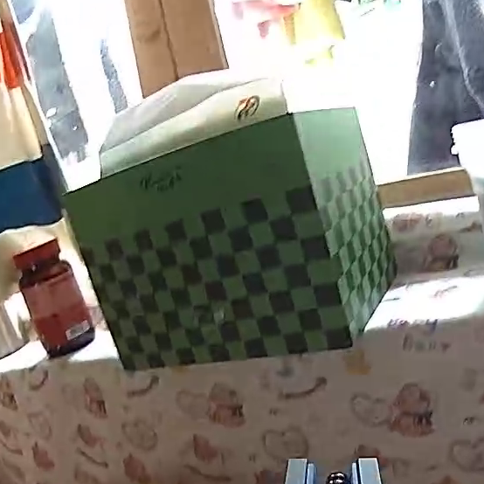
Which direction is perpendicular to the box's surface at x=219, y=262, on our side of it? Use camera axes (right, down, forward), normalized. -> x=-0.43, y=0.27, z=-0.86
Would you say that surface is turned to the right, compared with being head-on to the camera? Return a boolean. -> False
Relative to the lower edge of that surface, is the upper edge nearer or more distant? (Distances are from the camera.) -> Nearer.
